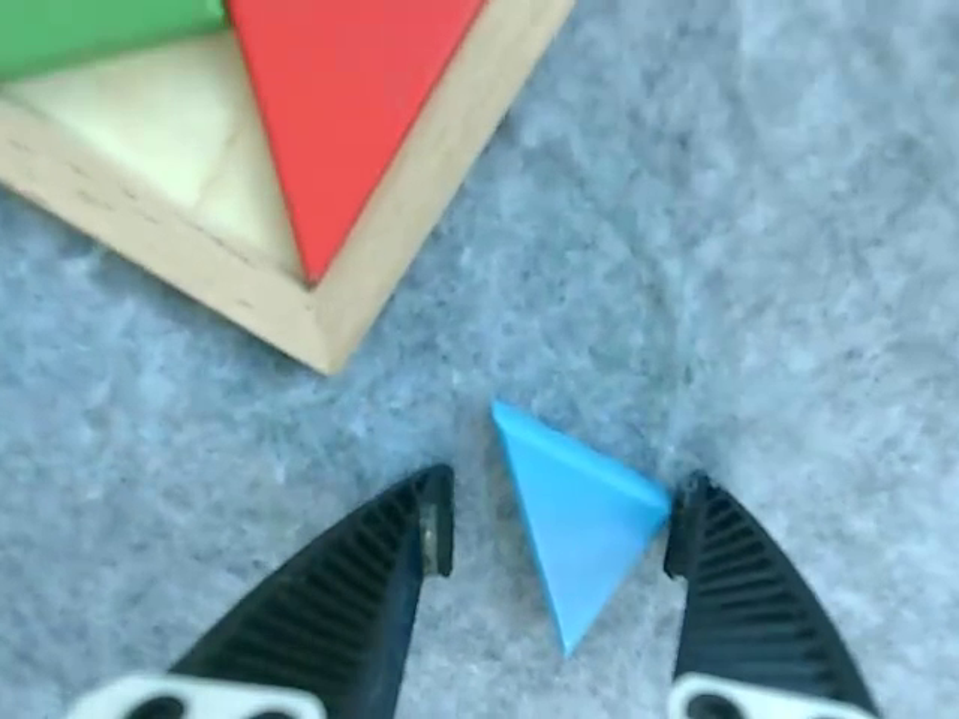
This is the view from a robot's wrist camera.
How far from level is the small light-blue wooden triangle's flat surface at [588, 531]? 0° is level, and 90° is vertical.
17°

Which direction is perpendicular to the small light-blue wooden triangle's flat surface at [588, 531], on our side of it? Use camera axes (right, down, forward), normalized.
[0.00, 0.00, -1.00]

